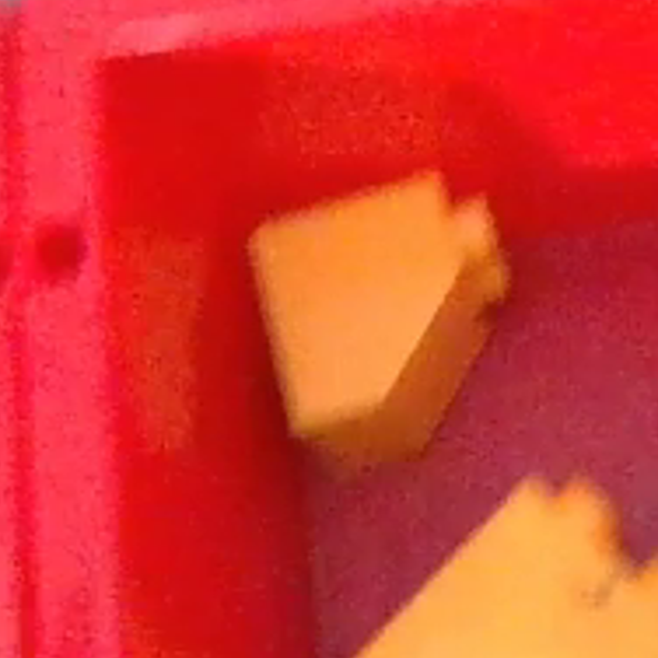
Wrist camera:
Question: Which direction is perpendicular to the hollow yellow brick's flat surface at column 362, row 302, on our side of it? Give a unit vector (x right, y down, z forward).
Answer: x=-0.24, y=-0.25, z=-0.94

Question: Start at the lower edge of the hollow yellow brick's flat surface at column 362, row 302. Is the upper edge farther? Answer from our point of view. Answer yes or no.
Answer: Yes.

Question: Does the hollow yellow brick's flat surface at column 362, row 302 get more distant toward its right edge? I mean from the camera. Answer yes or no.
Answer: No.

